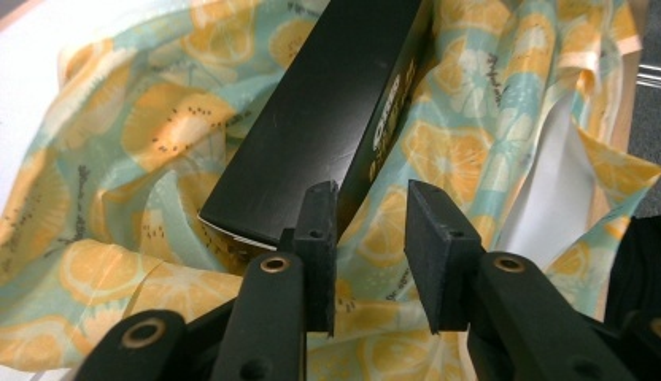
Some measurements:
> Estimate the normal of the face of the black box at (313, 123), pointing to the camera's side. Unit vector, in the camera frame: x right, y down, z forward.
[-0.11, -0.47, -0.87]
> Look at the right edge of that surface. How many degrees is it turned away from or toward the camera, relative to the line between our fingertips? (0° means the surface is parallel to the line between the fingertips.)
5 degrees toward the camera
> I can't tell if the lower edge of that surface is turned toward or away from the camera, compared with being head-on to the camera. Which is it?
toward the camera
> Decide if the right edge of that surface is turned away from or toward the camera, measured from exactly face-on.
toward the camera
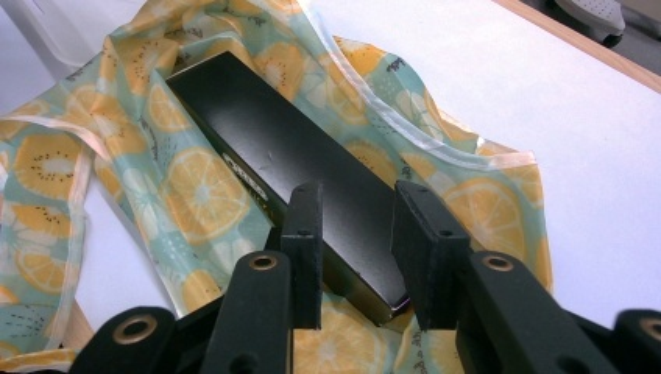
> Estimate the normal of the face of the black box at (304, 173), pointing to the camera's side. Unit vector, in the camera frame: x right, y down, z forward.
[0.09, -0.51, -0.85]
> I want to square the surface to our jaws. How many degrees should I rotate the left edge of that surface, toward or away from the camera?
turn it 4 degrees away from the camera
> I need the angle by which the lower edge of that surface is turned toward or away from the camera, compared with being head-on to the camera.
33 degrees toward the camera
